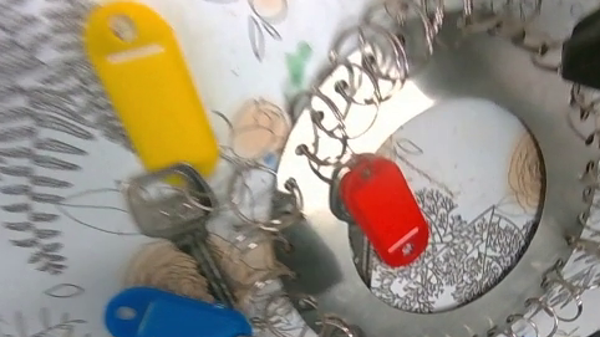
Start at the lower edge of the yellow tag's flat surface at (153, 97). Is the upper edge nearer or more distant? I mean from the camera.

nearer

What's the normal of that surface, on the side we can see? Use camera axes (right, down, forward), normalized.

x=0.22, y=0.25, z=-0.94

